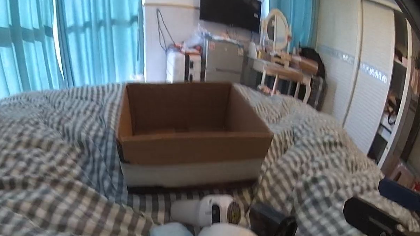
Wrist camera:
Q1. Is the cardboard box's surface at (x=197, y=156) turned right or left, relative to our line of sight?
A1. Right.

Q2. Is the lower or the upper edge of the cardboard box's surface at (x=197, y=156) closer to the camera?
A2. Upper.

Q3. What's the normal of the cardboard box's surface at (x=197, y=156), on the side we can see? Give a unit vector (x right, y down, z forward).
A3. [0.29, 0.47, -0.84]

